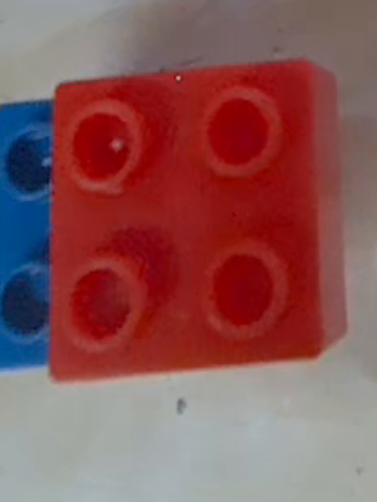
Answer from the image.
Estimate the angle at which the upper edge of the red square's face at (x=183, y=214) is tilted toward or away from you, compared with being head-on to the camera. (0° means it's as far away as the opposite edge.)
6° toward
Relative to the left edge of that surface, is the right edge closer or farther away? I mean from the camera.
closer
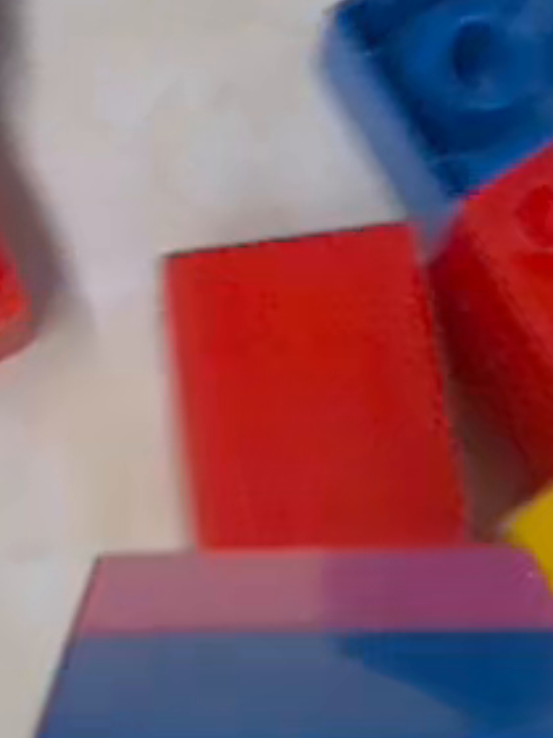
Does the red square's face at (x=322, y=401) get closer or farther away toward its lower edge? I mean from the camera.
closer
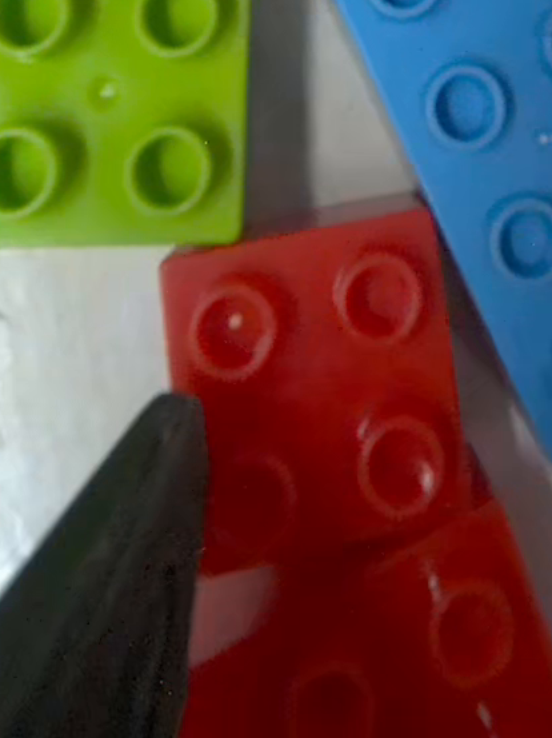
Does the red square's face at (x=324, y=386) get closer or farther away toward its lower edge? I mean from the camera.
farther away
